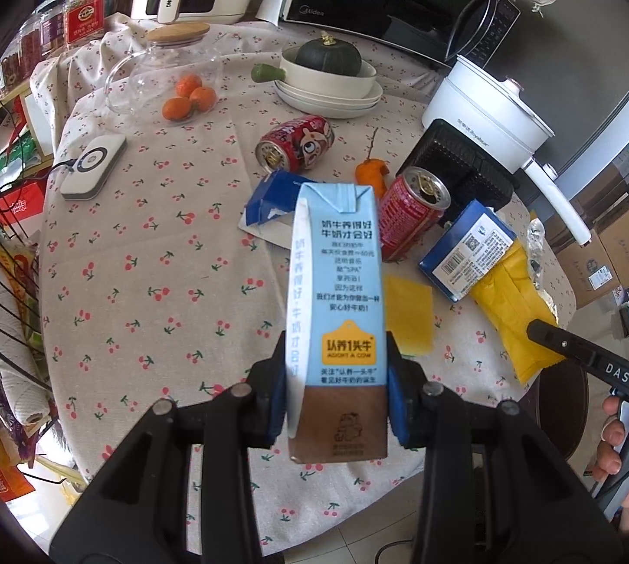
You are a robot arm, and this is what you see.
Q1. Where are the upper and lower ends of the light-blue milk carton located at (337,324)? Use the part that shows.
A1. (336,182) and (338,463)

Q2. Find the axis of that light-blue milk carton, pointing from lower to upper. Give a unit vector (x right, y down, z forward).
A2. x=0.02, y=-0.96, z=0.30

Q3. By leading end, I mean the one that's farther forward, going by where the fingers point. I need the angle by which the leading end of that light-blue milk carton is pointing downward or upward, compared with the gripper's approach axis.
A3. up by 56°

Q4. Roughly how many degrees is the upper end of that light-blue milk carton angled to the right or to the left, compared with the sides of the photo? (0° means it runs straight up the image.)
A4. 0°

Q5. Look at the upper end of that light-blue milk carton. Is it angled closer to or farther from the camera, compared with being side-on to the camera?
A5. farther

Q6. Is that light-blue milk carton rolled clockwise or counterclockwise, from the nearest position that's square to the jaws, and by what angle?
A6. 0°

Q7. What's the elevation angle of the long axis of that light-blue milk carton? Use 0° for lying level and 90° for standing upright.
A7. 8°

